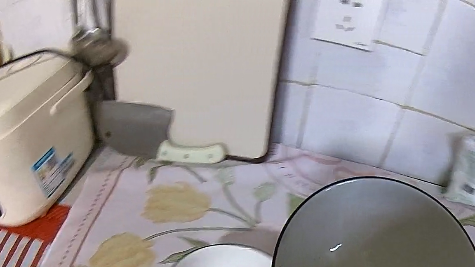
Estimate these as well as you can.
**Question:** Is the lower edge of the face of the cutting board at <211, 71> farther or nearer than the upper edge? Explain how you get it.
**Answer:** Normal (right, down, forward): (-0.25, 0.40, -0.88)
Result: farther

